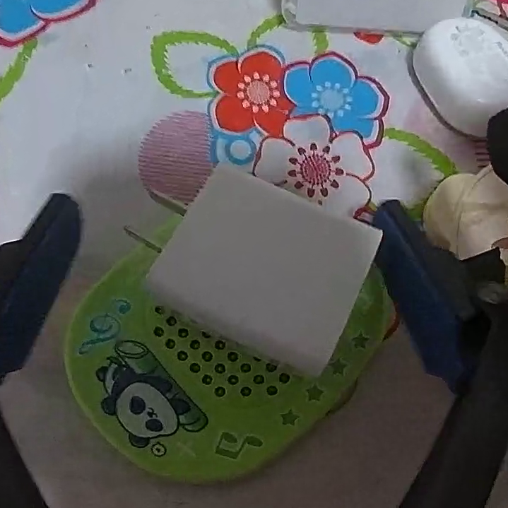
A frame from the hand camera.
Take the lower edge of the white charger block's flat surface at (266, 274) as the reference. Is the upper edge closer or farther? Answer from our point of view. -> Farther.
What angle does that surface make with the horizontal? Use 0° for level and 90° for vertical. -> 1°.
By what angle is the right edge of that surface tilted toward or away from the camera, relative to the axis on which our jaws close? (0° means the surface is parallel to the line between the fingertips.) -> Toward by 2°.
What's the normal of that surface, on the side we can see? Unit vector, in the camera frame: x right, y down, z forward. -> (0.04, -0.30, -0.95)
